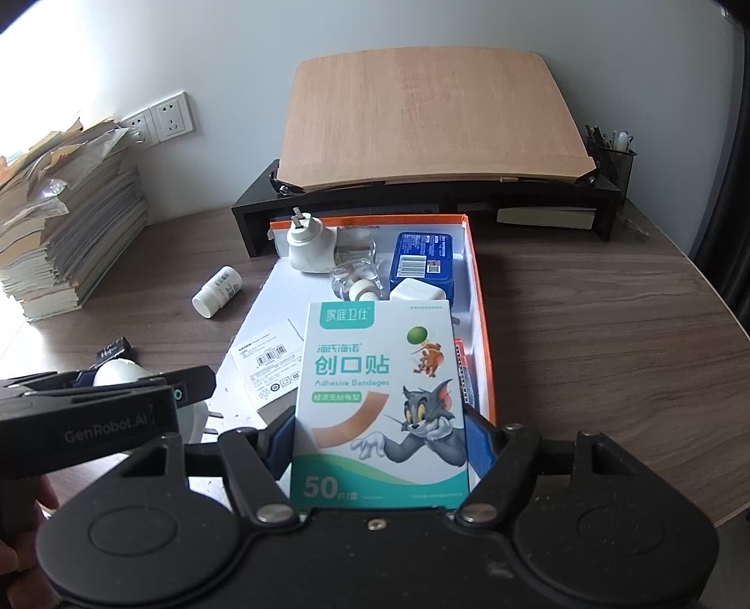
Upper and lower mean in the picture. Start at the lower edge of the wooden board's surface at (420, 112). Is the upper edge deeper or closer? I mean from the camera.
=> deeper
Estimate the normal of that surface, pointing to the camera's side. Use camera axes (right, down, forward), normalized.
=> (-0.12, -0.24, -0.96)
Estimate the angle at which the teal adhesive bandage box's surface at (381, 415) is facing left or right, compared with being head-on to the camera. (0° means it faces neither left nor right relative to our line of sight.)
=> 0 degrees
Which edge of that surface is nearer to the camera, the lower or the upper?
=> the lower edge
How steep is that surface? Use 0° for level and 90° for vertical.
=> 12 degrees
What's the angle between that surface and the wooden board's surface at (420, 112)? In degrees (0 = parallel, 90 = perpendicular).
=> 25 degrees
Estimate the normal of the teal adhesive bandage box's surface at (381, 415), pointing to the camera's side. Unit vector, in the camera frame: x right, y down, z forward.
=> (-0.02, -0.62, -0.79)
